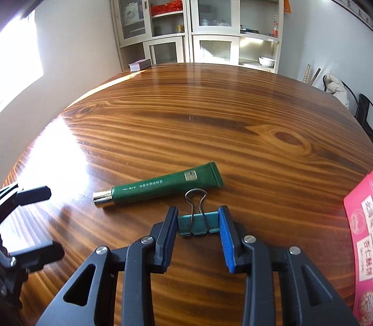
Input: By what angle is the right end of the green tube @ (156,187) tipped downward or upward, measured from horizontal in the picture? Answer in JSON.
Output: {"direction": "up", "degrees": 13}
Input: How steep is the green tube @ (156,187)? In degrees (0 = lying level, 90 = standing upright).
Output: 1 deg.
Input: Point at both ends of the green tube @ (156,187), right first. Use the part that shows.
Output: (220,172) and (93,201)
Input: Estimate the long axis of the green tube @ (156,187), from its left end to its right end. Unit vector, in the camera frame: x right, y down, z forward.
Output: (0.97, -0.22, 0.06)
